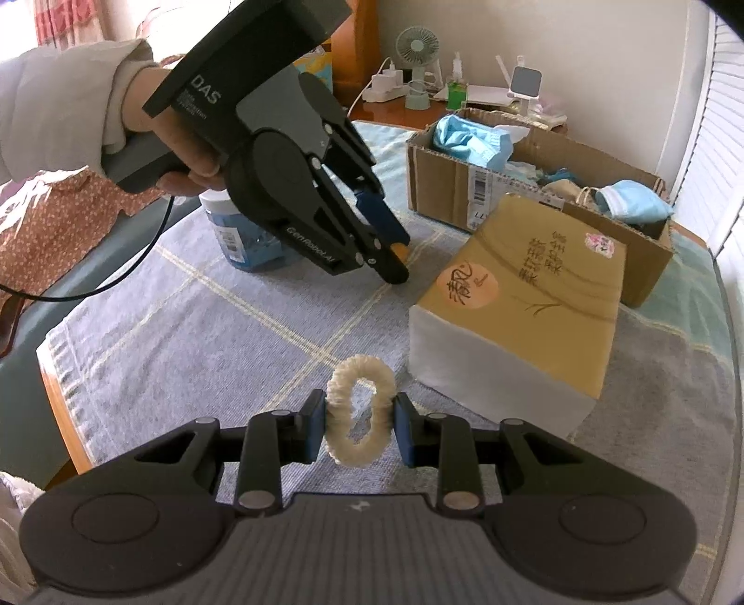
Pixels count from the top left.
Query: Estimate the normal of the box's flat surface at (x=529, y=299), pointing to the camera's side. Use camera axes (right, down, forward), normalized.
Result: x=-0.06, y=-0.66, z=-0.75
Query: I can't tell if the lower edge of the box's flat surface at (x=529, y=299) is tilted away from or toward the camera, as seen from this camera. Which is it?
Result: Toward the camera
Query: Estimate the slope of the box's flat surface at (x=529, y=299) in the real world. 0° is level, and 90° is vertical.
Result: 2°
